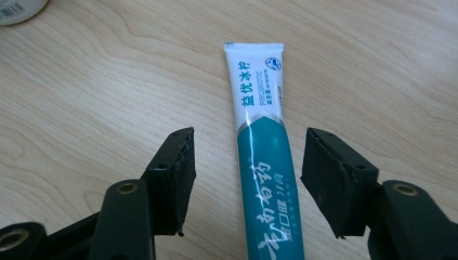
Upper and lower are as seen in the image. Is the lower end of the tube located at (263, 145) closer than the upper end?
Yes.

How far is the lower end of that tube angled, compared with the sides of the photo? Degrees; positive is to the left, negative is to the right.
-8

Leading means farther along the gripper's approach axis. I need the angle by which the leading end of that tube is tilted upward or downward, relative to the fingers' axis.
50 deg up.

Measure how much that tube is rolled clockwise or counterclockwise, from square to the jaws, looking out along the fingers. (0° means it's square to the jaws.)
6 deg CCW.

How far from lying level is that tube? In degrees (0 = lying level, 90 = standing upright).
4 deg.

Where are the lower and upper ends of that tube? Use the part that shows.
(278, 259) and (249, 39)

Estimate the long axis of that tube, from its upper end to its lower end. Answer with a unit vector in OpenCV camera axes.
x=0.07, y=0.93, z=-0.37

